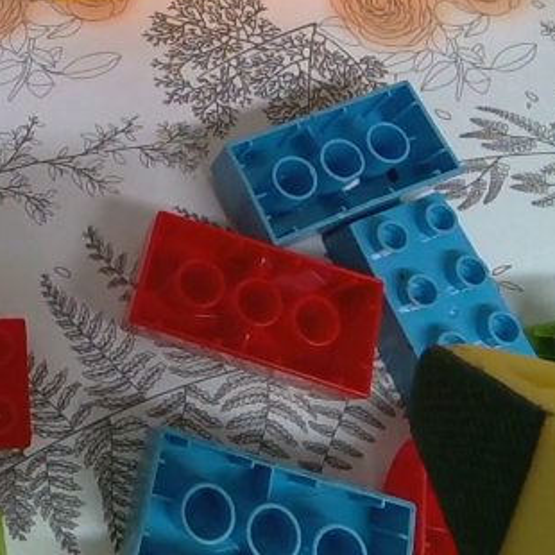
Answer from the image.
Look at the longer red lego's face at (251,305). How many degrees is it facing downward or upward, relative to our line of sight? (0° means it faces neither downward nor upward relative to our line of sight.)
5° upward
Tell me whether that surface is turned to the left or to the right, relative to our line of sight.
To the right
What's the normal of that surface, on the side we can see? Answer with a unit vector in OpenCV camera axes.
(0.32, -0.13, -0.94)
